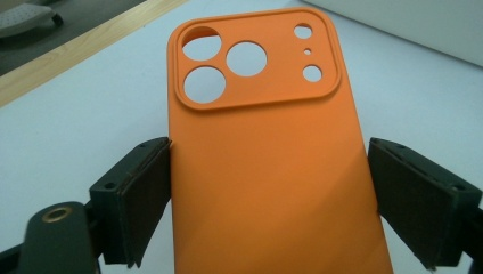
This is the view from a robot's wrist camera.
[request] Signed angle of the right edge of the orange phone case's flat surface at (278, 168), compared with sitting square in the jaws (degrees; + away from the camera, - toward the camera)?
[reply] -2
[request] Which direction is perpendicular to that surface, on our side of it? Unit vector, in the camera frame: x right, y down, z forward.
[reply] (-0.04, -0.21, -0.98)
